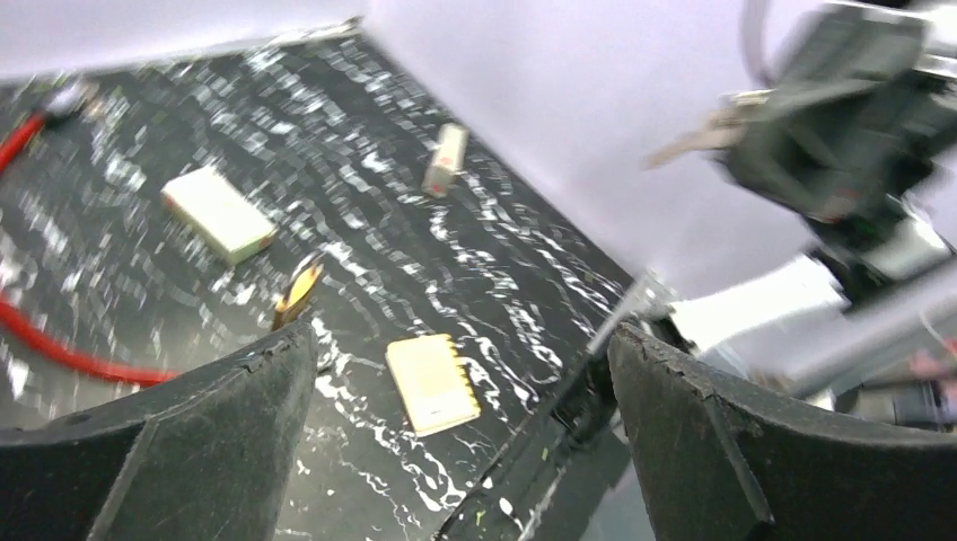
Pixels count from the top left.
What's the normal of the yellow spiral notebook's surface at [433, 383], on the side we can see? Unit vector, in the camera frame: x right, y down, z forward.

[0.34, -0.57, -0.75]

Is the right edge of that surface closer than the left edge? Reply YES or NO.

NO

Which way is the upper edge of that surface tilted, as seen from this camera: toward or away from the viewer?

Away.

